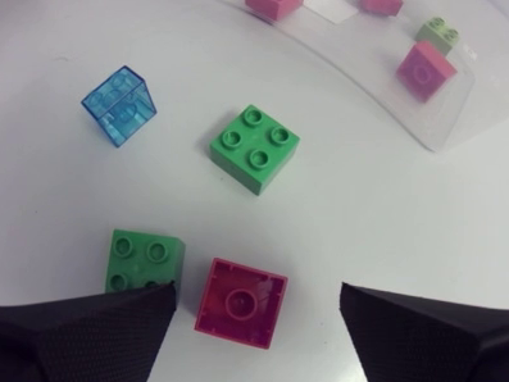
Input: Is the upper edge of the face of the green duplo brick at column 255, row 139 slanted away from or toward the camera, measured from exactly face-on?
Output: away
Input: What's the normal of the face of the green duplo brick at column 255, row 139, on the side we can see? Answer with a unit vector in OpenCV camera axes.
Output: x=0.05, y=-0.30, z=-0.95
